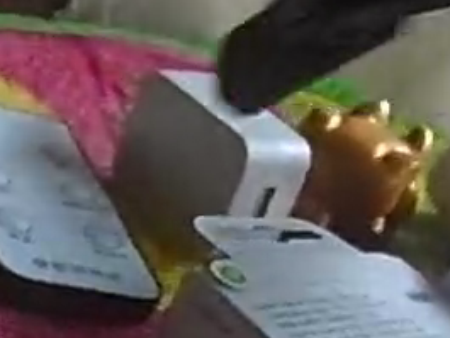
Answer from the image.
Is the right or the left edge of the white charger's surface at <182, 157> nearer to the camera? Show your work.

Normal (right, down, forward): [-0.66, -0.12, -0.74]
Result: right

